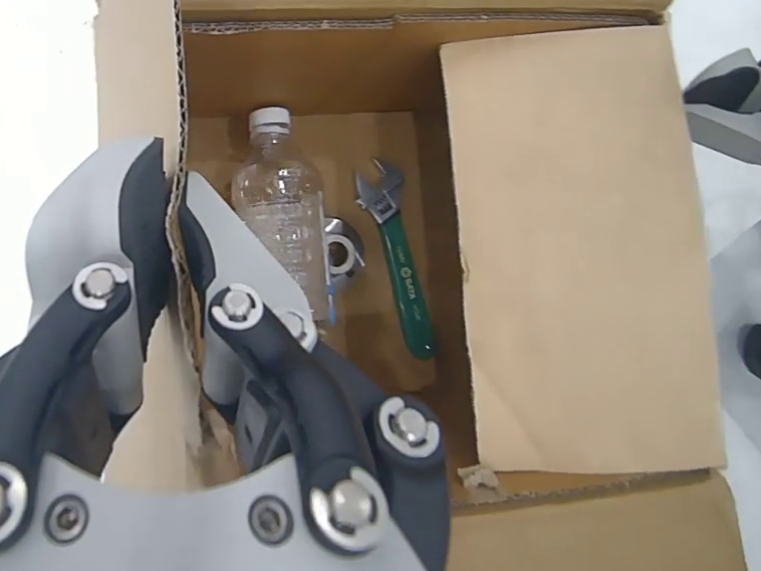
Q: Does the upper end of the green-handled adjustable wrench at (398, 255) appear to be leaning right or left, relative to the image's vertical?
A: left
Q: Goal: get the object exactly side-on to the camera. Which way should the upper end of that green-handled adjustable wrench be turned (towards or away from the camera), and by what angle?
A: turn it away from the camera by 4°
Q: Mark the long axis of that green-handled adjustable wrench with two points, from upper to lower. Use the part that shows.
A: (372, 159) and (424, 359)
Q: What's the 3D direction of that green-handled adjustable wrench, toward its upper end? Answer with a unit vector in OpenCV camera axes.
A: (-0.20, -0.97, -0.12)
